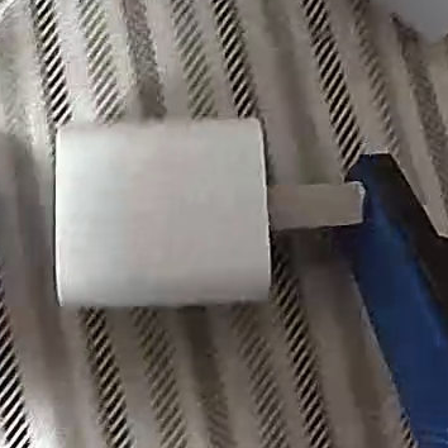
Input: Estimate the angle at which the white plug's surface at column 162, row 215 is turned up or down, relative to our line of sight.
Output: 0°.
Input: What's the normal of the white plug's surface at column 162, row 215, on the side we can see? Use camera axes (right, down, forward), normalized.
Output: [0.02, 0.02, -1.00]
